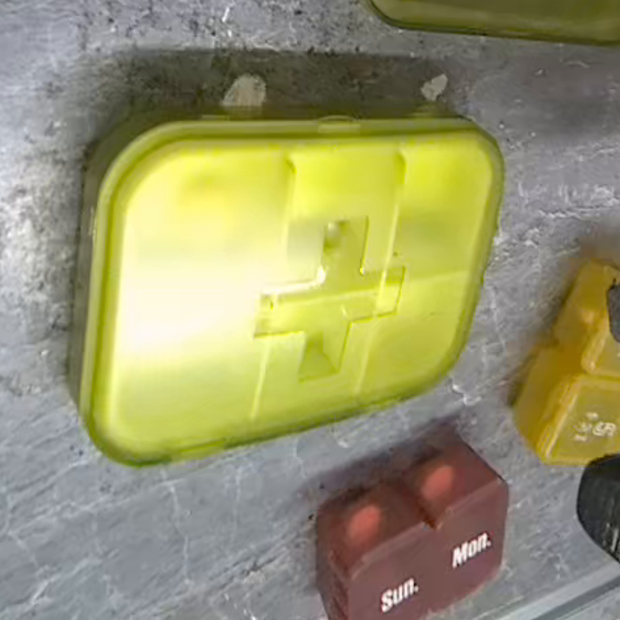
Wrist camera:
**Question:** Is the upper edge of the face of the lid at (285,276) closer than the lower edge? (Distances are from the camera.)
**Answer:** yes

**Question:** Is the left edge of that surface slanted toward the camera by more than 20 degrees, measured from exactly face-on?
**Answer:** yes

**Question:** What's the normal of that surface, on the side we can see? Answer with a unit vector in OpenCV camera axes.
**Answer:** [0.50, 0.47, -0.73]

